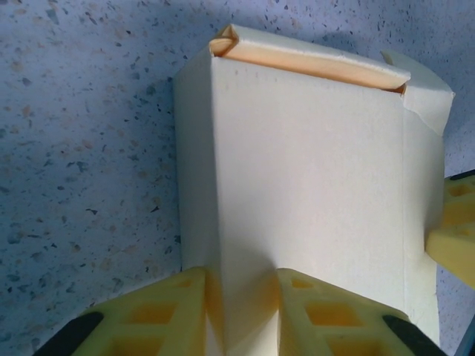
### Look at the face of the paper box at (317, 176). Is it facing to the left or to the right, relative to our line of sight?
Right.

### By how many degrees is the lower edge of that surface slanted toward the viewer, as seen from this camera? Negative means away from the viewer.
-1

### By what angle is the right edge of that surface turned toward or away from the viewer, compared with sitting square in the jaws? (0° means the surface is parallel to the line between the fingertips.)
Away by 34°.

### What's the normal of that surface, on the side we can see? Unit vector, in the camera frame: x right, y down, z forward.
x=0.54, y=0.02, z=-0.84

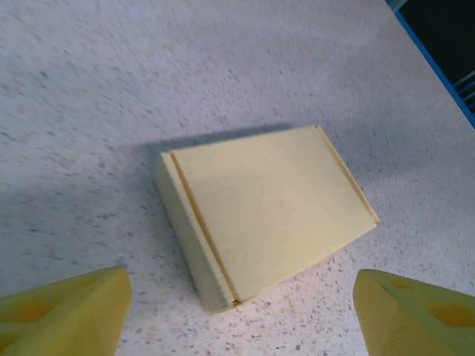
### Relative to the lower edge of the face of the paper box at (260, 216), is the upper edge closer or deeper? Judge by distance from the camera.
Deeper.

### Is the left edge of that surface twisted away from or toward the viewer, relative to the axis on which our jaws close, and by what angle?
Toward by 25°.

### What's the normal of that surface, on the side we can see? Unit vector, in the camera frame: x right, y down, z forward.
x=0.41, y=-0.46, z=-0.78

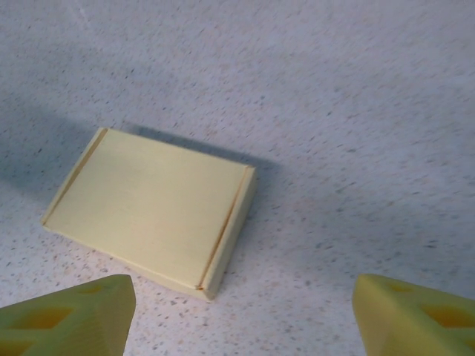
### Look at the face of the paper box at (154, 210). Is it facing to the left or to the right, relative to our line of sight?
Left.

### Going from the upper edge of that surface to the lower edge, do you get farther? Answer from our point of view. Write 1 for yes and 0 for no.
0

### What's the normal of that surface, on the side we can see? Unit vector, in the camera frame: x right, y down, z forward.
x=-0.12, y=-0.45, z=-0.88

